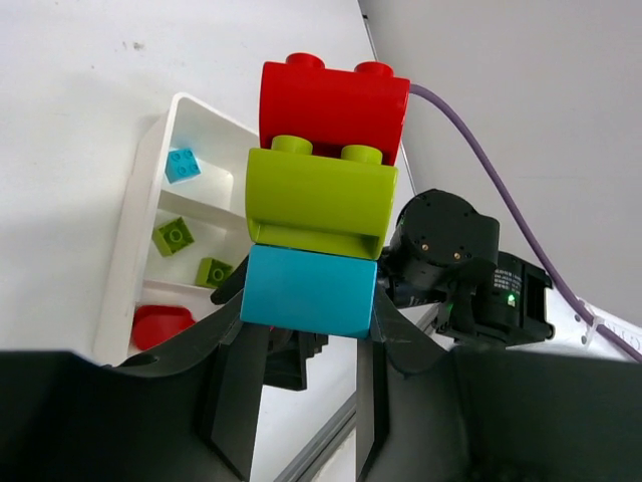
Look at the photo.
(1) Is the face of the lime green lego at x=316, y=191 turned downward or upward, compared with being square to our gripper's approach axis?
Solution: up
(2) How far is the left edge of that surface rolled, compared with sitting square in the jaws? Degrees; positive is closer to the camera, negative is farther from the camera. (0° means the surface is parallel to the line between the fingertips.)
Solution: -6
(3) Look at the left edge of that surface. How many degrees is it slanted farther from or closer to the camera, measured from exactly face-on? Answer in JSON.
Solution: {"direction": "farther", "degrees": 7}
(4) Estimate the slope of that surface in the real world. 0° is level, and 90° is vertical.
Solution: 60°
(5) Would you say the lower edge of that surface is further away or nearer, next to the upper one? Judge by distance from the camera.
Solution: further away
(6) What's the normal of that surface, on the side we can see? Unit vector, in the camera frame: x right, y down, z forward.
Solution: x=-0.11, y=0.36, z=-0.93
